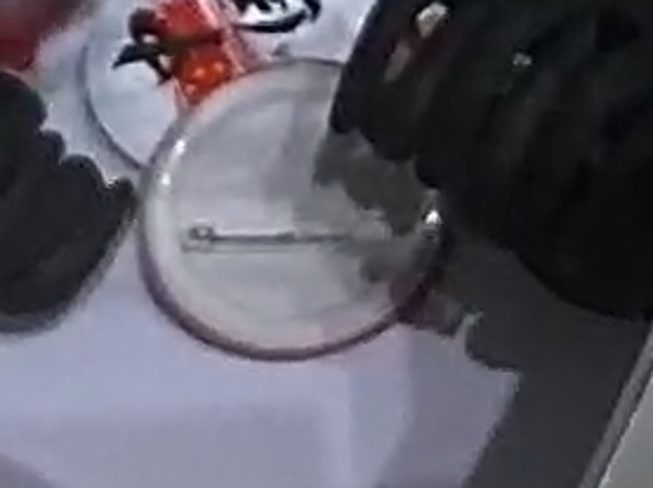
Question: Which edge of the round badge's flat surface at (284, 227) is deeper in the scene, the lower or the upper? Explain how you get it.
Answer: Normal (right, down, forward): [-0.24, -0.22, -0.95]
Result: Upper

